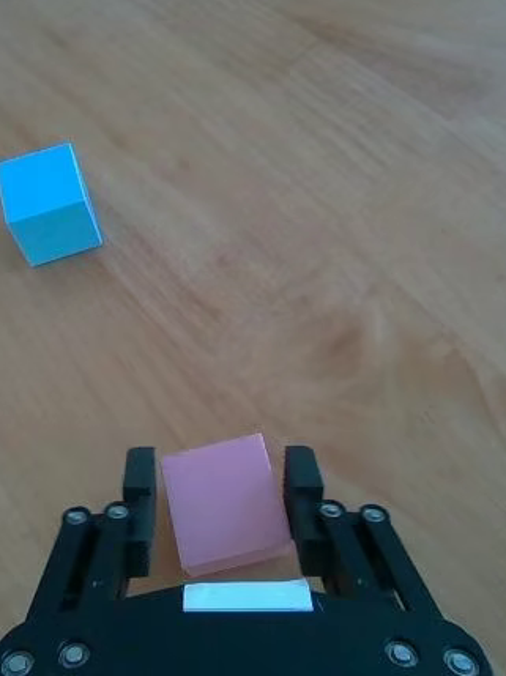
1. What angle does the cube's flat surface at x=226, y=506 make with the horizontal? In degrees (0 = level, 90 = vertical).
2 degrees
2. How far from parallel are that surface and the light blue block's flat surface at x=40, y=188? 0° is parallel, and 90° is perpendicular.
2 degrees
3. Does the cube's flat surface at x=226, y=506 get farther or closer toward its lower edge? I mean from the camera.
Closer
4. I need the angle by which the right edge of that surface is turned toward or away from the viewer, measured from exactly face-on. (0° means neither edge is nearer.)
4 degrees toward the viewer
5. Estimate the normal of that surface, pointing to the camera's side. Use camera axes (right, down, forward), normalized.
x=-0.03, y=-0.40, z=-0.92
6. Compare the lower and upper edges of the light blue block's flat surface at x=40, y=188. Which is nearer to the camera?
The lower edge
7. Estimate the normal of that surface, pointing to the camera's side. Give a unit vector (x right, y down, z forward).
x=0.00, y=-0.41, z=-0.91
